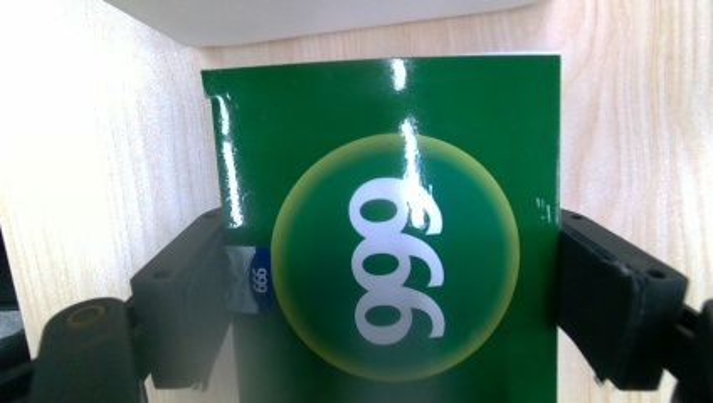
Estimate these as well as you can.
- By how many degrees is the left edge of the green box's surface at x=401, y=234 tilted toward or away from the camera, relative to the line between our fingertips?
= 1° away
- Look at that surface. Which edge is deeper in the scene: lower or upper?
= lower
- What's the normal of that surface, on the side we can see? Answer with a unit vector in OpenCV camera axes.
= (-0.02, 0.10, -0.99)
